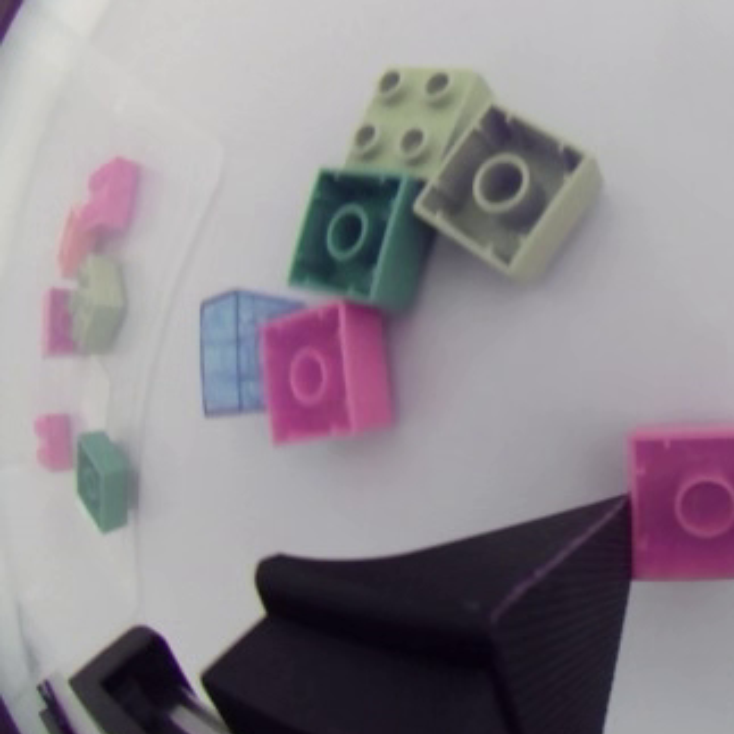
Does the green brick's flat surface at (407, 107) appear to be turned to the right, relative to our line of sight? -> no
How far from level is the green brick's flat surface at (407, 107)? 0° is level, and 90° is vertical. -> 2 deg
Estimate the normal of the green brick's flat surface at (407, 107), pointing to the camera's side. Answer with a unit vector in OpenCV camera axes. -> x=-0.55, y=0.01, z=-0.83
